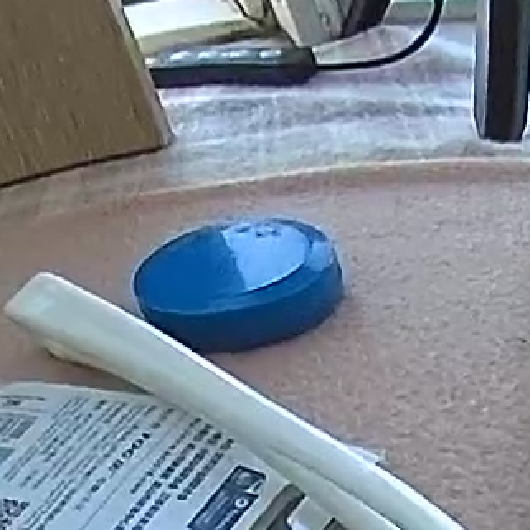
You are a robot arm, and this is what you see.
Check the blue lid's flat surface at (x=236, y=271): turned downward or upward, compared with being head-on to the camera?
up

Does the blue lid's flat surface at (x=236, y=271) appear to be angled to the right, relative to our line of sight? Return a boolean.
false

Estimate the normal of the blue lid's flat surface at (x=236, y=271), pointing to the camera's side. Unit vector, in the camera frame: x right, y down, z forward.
[-0.24, -0.81, -0.53]

